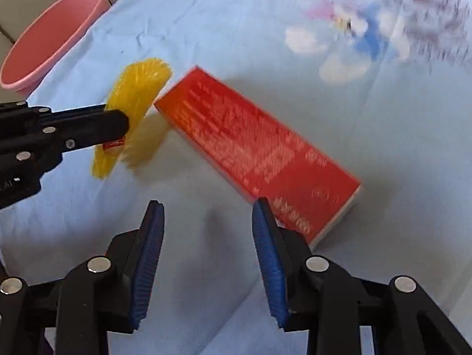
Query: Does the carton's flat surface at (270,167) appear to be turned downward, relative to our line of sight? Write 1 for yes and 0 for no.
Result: 0
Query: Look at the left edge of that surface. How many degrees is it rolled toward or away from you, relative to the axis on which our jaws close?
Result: 21° away
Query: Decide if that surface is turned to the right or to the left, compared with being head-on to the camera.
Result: left
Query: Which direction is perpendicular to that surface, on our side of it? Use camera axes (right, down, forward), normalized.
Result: x=-0.27, y=-0.39, z=-0.88
